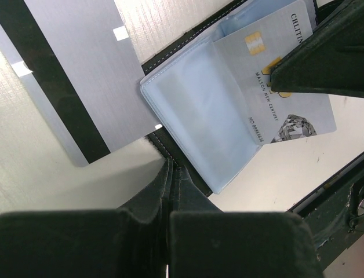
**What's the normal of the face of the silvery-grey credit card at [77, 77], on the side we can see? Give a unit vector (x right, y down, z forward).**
(0.45, 0.26, -0.86)

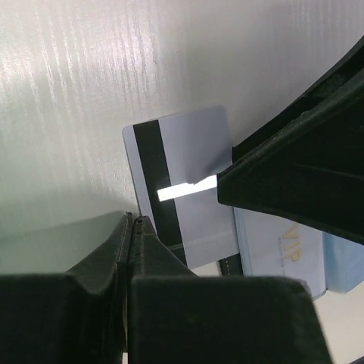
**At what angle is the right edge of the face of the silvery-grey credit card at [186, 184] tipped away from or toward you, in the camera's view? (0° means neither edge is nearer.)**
25° away.

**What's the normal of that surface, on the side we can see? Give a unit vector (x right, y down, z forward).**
(0.40, 0.22, -0.89)

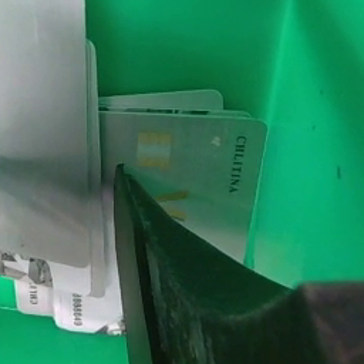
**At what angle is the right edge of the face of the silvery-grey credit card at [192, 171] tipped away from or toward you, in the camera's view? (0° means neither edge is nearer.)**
1° away.

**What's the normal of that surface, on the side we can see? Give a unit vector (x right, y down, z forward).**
(0.00, 0.58, -0.81)

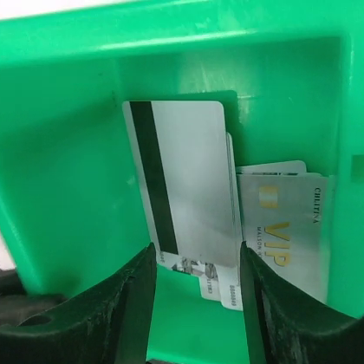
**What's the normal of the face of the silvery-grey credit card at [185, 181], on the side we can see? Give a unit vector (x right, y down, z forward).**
(-0.41, 0.42, -0.81)

